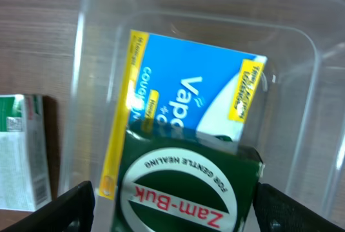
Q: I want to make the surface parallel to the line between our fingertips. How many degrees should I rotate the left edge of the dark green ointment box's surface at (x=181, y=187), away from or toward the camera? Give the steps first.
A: Normal (right, down, forward): [-0.20, 0.05, -0.98]
Line between the fingertips: [1.00, 0.01, -0.04]
Result: Turn it 9 degrees toward the camera.
